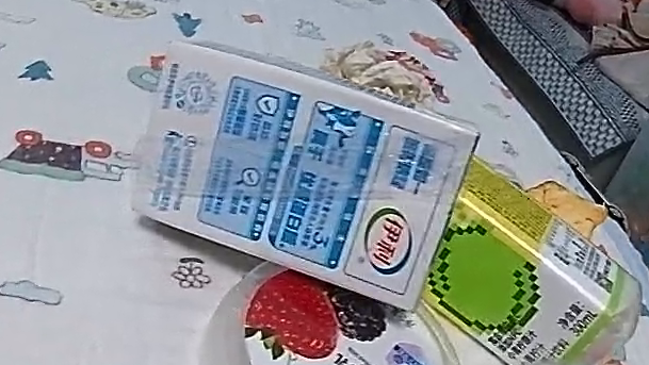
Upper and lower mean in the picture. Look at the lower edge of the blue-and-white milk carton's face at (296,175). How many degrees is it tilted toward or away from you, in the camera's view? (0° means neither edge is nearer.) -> 8° away from me
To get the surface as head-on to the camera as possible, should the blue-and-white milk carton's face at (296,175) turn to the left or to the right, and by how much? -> turn it 14° to the right
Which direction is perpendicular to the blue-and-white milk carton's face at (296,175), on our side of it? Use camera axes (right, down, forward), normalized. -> (-0.20, 0.14, -0.97)
